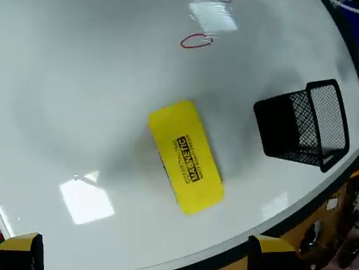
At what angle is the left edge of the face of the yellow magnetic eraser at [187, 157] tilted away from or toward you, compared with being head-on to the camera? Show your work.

Normal (right, down, forward): x=0.17, y=-0.05, z=-0.98
Result: toward by 12 degrees

